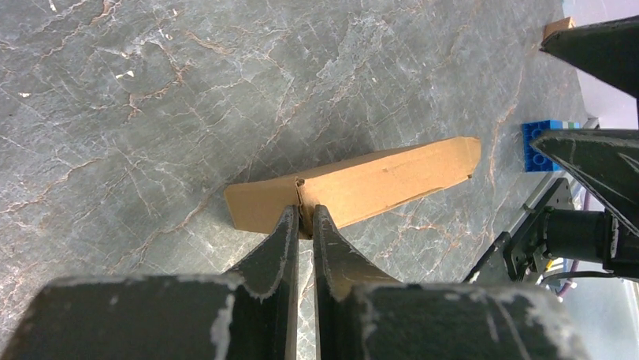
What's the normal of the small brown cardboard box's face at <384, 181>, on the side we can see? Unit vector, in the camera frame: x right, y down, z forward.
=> x=0.58, y=-0.02, z=-0.82
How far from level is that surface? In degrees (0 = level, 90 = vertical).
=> 1 degree
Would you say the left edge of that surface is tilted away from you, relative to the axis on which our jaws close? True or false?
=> False
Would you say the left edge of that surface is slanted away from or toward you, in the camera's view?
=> Toward me
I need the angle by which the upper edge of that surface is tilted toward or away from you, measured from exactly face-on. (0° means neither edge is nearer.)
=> Away from me by 1 degree
